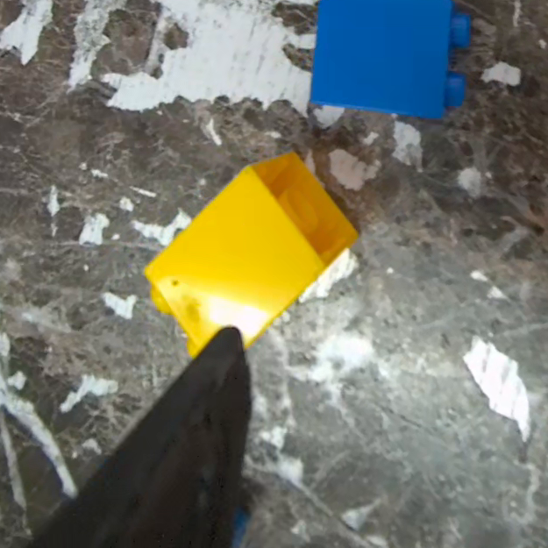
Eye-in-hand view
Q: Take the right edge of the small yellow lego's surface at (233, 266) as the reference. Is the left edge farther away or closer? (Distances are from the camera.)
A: farther away
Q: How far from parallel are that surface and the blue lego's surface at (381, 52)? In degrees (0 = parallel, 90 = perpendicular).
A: 1 degree
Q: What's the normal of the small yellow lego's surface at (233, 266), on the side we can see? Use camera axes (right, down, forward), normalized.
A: x=-0.38, y=0.26, z=-0.89
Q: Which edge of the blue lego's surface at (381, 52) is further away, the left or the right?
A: the left edge
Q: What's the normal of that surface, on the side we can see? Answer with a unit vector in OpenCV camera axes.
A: x=-0.38, y=0.25, z=-0.89
